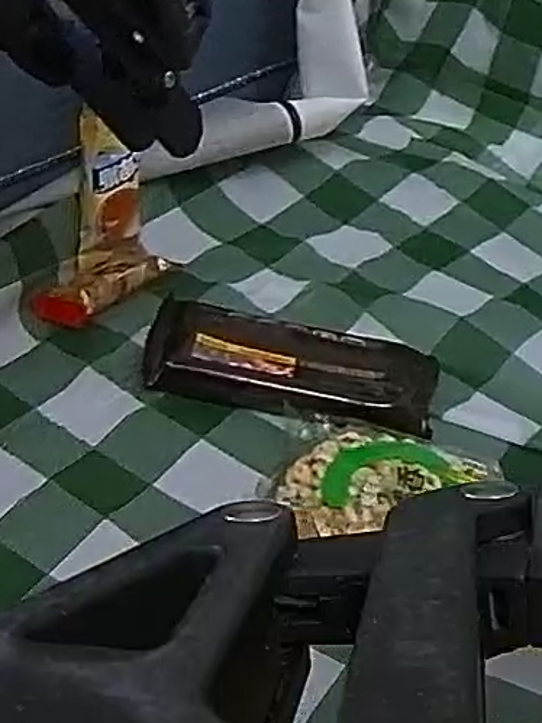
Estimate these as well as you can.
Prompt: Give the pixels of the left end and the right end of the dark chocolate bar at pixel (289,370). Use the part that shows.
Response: (145,341) and (435,396)

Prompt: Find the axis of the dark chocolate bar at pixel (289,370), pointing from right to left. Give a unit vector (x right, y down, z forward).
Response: [-0.99, -0.17, 0.01]

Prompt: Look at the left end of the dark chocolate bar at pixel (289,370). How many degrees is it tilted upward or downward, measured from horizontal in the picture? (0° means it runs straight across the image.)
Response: upward by 11 degrees

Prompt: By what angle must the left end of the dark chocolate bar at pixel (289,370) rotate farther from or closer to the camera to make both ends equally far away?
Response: 0 degrees

